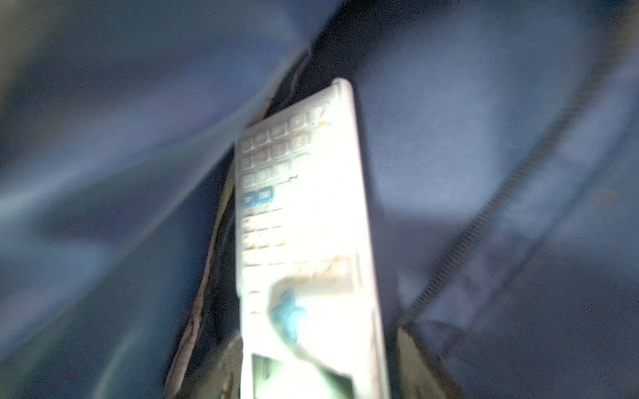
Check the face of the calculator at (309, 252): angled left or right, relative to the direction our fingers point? Left.
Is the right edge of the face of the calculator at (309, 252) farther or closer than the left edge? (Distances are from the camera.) Closer.
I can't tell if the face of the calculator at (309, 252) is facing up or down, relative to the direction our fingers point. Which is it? Up.
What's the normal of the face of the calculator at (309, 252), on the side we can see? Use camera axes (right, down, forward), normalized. (-0.44, -0.10, -0.89)
